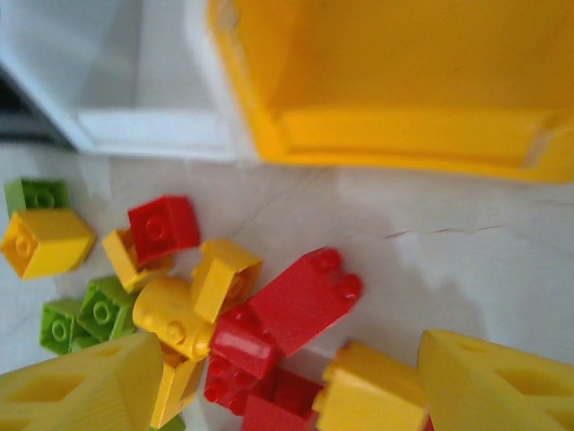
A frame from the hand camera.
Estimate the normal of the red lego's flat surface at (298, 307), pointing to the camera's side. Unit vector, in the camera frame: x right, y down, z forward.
[-0.40, -0.01, -0.92]
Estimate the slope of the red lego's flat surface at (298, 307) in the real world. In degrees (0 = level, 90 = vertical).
4°
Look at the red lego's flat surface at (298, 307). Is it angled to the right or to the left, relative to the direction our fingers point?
to the left
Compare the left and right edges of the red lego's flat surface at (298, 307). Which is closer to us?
the right edge
